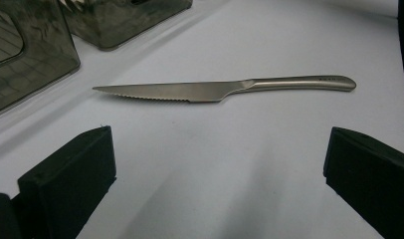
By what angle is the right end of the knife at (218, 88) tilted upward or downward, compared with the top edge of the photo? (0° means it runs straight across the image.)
4° up.
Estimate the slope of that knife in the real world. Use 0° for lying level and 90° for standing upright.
0°.
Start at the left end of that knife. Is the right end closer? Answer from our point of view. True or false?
False.
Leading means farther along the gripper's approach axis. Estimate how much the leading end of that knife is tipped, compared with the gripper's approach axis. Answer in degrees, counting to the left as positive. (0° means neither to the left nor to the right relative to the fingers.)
-75
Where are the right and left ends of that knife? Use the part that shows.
(356, 80) and (93, 96)
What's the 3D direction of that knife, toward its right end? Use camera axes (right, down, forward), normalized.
x=0.97, y=-0.09, z=0.24
